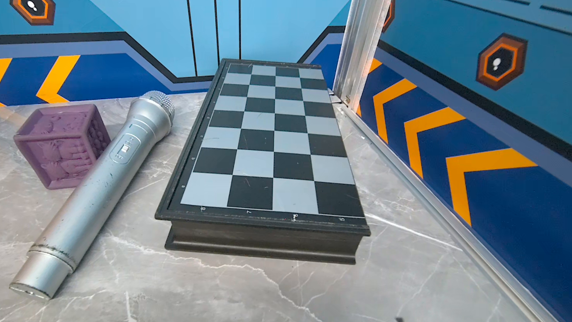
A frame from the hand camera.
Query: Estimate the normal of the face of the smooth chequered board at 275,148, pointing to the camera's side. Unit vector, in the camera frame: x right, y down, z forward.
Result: [0.11, -0.79, -0.60]
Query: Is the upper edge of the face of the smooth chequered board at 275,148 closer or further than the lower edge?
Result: Further.
